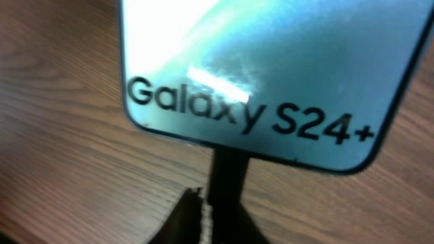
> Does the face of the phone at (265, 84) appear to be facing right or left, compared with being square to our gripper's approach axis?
Left
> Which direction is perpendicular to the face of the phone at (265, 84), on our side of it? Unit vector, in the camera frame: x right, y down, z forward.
x=-0.24, y=0.30, z=-0.92
